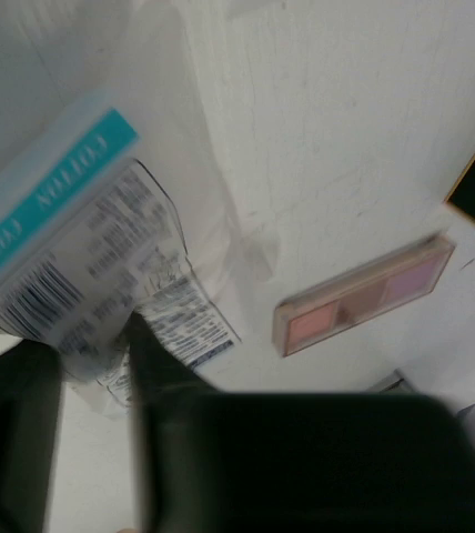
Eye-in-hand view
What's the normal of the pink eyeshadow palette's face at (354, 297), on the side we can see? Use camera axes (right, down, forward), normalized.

(0.46, 0.65, -0.60)

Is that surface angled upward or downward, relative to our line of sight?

Down.

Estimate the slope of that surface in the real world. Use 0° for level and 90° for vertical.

3 degrees.

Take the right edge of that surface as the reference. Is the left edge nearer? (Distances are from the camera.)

Yes.

